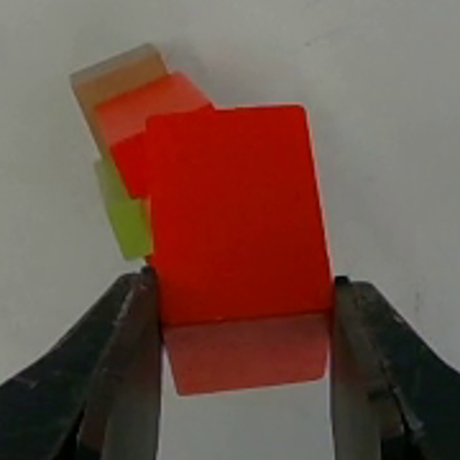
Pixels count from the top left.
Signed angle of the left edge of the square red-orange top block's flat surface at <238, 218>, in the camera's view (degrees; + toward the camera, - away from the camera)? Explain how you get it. Normal (right, down, forward): x=0.06, y=-0.32, z=-0.95
Result: 4
